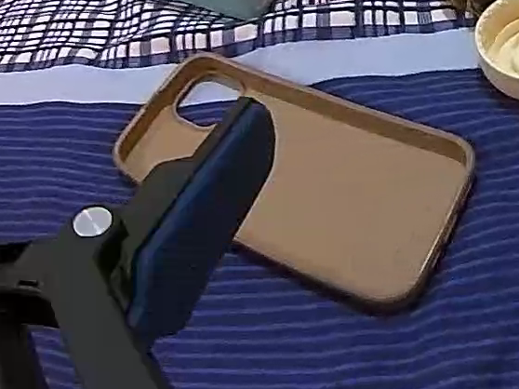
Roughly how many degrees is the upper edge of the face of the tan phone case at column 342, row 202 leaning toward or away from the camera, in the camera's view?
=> 34 degrees away.
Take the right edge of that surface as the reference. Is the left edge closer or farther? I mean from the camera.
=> Farther.
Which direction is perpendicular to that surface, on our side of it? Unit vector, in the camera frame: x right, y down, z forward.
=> x=-0.32, y=-0.55, z=-0.77
